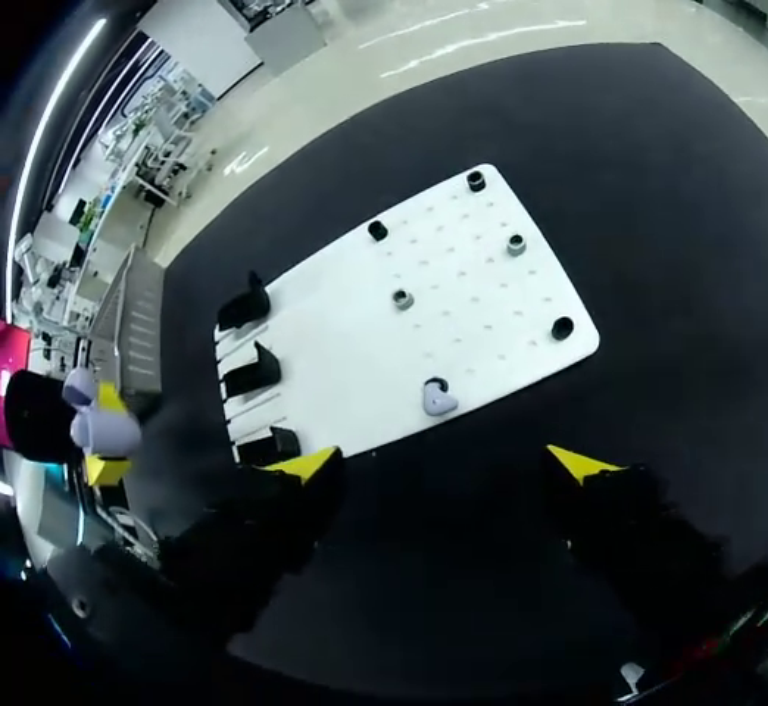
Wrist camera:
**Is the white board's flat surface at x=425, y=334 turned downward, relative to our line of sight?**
Nope.

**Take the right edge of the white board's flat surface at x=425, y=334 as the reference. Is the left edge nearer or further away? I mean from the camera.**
Further away.

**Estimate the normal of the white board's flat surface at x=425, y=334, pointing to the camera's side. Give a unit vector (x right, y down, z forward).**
[-0.42, -0.17, -0.89]

